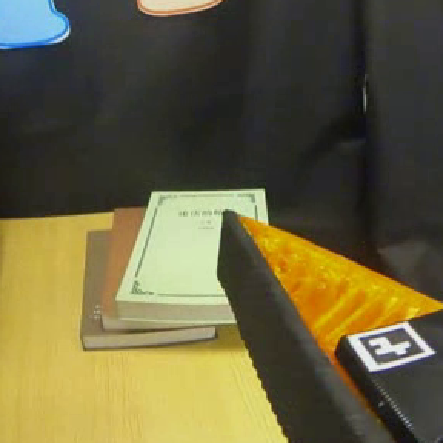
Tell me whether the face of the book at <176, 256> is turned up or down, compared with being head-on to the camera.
up
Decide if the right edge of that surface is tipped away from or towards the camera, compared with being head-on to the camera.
towards
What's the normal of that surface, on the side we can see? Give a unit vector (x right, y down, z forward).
x=-0.09, y=-0.72, z=-0.69
